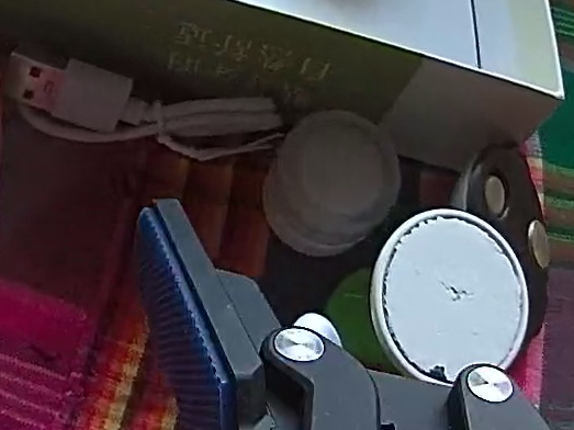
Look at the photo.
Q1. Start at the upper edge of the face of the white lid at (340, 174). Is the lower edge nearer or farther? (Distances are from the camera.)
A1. Nearer

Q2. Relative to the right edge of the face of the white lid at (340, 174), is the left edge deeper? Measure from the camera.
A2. No

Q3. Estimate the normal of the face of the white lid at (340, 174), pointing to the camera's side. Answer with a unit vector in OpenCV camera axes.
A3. (0.20, -0.31, -0.93)

